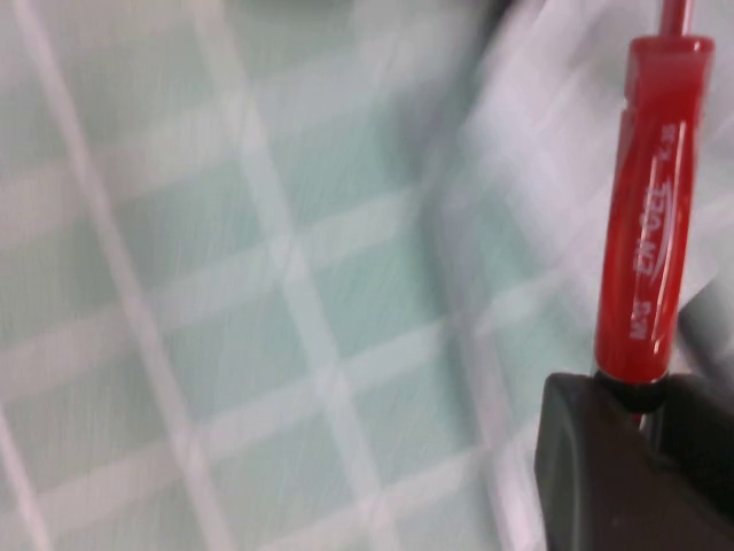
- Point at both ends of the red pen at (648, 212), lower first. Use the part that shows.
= (625, 410) and (673, 0)
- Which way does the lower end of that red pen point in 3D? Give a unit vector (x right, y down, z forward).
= (-0.02, 0.98, 0.22)
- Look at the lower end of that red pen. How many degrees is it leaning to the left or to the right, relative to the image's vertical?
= 7° to the left.
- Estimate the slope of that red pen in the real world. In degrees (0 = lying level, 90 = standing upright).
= 16°.
